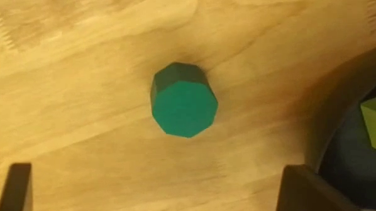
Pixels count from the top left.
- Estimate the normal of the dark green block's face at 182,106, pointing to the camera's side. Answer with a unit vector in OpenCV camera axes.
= (0.10, 0.37, -0.92)
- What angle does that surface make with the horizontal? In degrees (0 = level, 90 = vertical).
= 1°
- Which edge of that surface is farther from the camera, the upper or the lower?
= Lower
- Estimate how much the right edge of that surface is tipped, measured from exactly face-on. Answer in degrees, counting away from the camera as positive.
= 6
